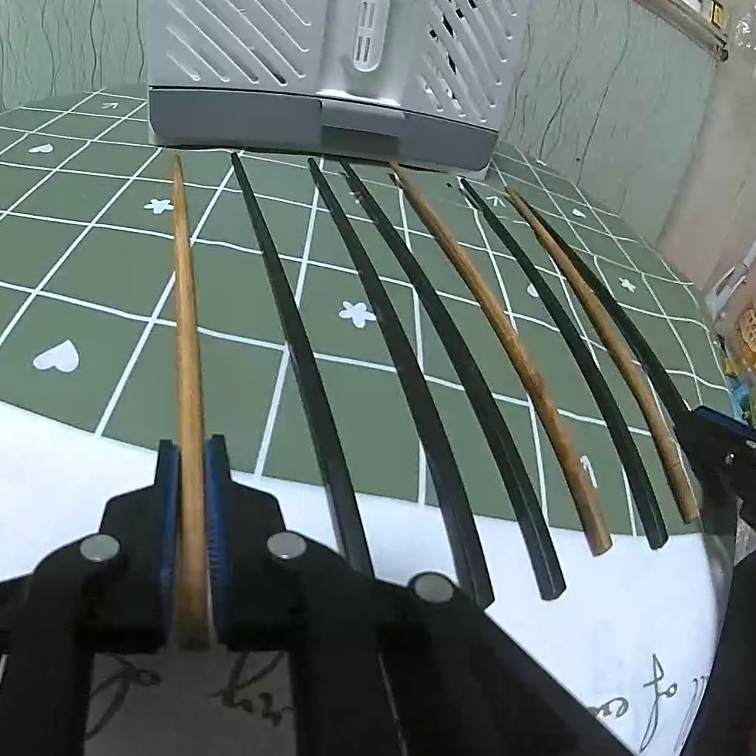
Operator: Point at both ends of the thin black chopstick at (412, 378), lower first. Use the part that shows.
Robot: (481, 609) and (308, 158)
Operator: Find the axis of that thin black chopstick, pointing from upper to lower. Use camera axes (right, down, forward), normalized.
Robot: x=0.28, y=0.78, z=-0.57
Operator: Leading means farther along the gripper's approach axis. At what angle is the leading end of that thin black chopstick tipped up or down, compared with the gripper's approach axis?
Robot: up by 31 degrees
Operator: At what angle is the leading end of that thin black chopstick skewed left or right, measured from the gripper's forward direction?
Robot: left by 1 degree
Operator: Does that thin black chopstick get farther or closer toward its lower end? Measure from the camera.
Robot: closer
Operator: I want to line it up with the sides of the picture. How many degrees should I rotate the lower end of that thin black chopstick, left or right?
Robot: turn it left by 21 degrees
